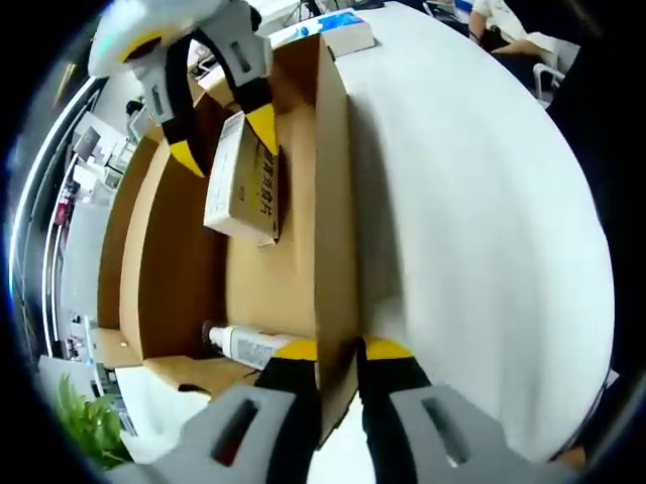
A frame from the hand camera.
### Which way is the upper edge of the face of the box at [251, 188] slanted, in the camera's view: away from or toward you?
away from me

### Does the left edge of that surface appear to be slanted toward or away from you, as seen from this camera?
toward me

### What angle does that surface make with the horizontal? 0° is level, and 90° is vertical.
88°

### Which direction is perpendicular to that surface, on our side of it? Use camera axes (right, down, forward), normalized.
[0.93, -0.16, -0.34]

